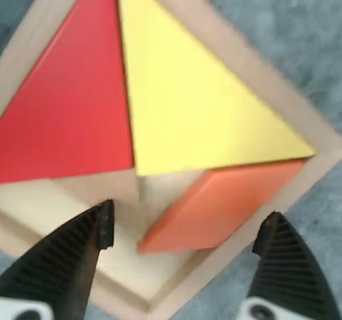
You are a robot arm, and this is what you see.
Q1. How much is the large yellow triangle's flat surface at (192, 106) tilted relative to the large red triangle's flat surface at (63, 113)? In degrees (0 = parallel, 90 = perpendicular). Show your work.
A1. Normal (right, down, forward): [0.16, 0.37, -0.92]
Other normal: [0.13, 0.38, -0.91]
Result: 2°

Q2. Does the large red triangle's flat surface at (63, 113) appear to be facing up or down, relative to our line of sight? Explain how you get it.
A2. Normal (right, down, forward): [0.13, 0.38, -0.91]
Result: Down

